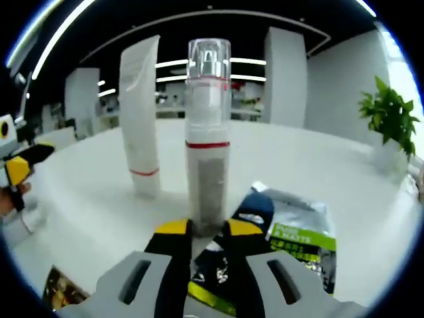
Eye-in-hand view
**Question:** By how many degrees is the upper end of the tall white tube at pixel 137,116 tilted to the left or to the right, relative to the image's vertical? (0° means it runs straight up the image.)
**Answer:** left by 4 degrees

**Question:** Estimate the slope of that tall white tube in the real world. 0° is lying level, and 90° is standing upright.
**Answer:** 88 degrees

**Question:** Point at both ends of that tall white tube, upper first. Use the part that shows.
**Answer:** 140,36 and 150,197

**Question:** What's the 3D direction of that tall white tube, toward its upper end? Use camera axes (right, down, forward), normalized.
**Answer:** [0.00, -0.94, -0.35]

